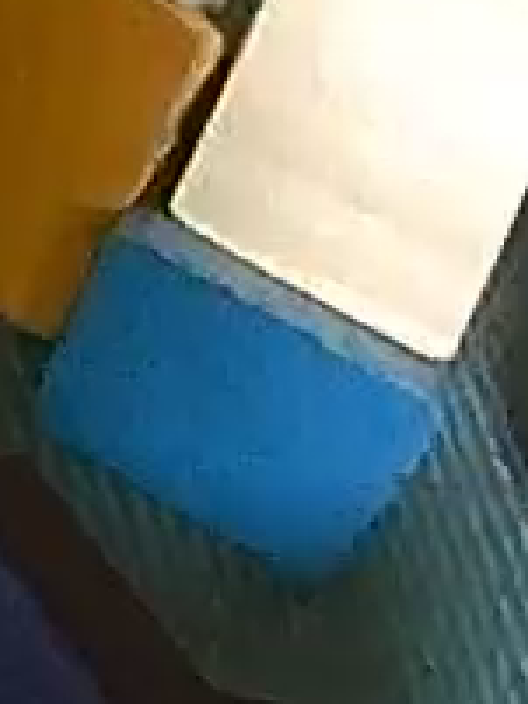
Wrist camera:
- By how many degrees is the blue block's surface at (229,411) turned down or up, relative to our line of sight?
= 41° down
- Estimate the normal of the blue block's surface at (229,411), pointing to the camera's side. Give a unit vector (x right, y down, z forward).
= (-0.27, 0.61, -0.74)
